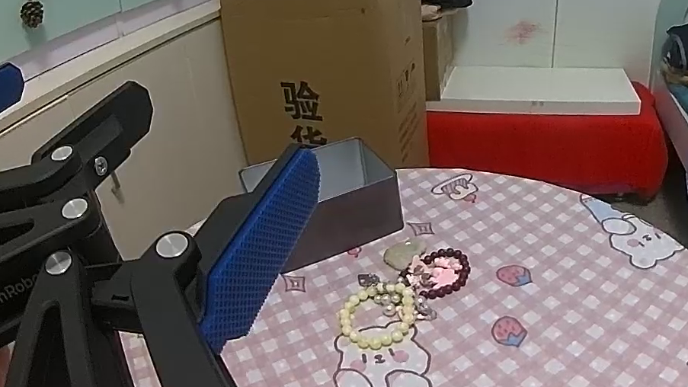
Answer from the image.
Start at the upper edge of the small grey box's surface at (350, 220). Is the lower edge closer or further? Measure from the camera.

further

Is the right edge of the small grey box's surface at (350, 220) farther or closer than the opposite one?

farther

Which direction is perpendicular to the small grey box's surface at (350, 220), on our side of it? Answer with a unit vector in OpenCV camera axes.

[0.41, 0.48, -0.78]

